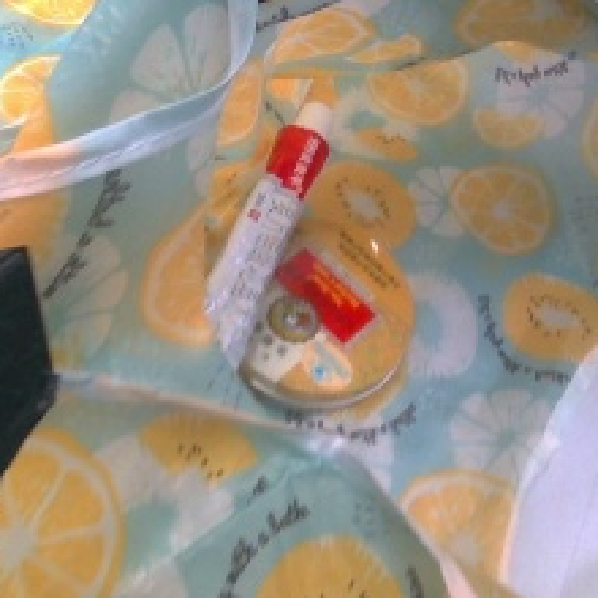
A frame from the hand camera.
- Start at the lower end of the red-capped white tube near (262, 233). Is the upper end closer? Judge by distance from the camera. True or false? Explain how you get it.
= Ends: upper (319, 106); lower (208, 354)
Axis, lower to upper (right, down, forward): x=0.34, y=-0.85, z=0.40
Result: false
